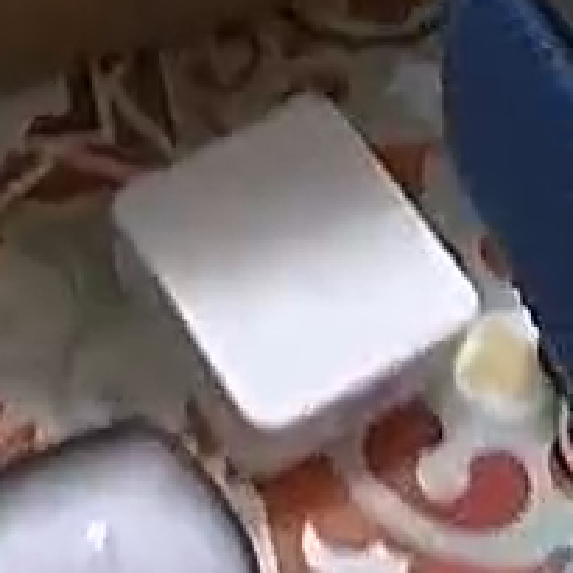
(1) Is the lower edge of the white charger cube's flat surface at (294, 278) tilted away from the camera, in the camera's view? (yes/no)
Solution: no
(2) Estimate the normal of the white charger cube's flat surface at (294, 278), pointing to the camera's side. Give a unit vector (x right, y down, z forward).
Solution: (0.09, -0.47, -0.88)
